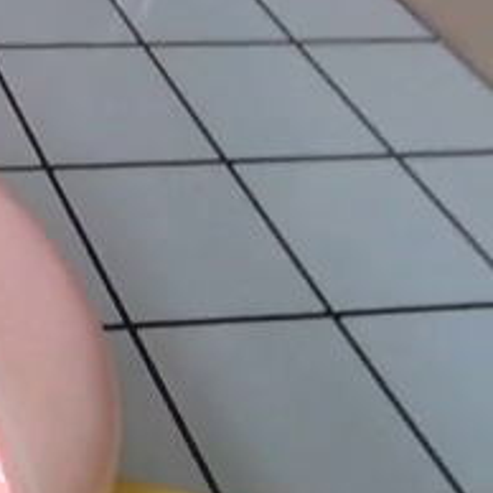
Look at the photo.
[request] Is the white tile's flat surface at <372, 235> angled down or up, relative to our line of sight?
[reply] up
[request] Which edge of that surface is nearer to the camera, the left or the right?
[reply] left
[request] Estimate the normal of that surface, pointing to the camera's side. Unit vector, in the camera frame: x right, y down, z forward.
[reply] x=0.41, y=-0.67, z=-0.62
